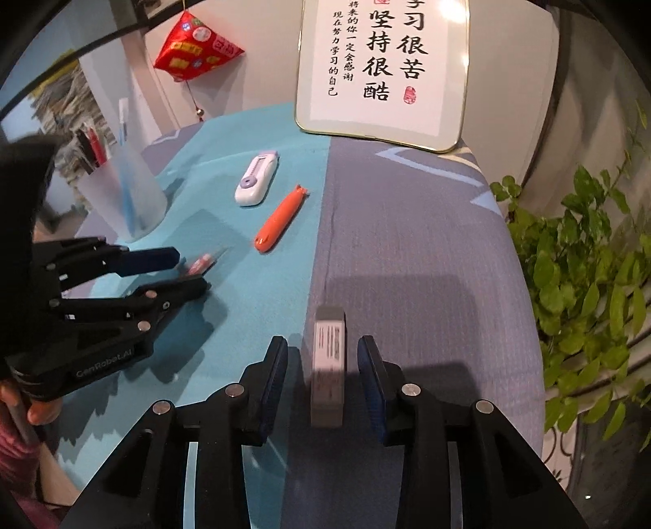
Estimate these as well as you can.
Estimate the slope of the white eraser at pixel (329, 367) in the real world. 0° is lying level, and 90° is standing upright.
4°
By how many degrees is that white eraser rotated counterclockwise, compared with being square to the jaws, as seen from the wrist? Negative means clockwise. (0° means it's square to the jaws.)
-3
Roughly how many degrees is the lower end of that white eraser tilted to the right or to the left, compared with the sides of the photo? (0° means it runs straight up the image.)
To the left by 2°
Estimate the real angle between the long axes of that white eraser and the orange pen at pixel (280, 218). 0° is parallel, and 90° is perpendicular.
22°
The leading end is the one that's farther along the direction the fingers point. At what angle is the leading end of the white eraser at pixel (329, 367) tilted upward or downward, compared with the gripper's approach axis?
Upward by 48°
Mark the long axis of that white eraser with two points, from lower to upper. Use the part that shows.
(327, 427) and (331, 306)
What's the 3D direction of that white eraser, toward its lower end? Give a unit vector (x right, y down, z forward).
[-0.03, 0.86, -0.50]
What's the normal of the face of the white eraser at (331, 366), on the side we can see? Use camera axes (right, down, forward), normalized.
[-0.15, -0.52, -0.84]
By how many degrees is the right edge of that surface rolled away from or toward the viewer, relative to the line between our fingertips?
Toward the viewer by 9°
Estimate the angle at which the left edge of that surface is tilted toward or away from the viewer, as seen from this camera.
Away from the viewer by 7°
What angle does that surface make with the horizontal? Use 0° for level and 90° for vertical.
3°
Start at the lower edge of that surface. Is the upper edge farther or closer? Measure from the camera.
Farther
